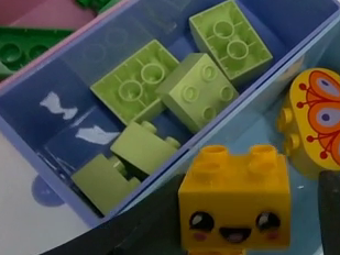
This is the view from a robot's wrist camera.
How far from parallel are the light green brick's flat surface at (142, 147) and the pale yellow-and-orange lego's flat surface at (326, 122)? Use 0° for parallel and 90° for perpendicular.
3°
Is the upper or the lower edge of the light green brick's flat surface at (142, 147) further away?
Upper
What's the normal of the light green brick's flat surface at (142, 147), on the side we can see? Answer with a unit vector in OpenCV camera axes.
(0.01, -0.33, -0.94)
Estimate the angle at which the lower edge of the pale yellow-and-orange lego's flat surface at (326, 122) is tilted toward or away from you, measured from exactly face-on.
19° toward
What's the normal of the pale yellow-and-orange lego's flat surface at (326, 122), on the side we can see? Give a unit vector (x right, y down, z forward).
(-0.03, -0.30, -0.95)
